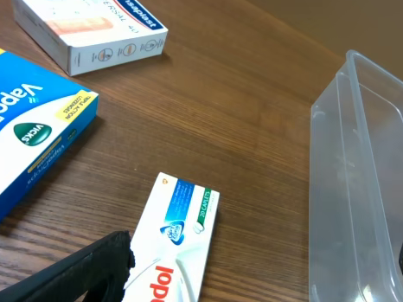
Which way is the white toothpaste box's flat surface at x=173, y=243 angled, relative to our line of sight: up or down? Up
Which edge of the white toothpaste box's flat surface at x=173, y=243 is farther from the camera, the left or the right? Right
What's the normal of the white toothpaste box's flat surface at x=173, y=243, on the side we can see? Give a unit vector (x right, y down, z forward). (0.32, -0.55, -0.77)
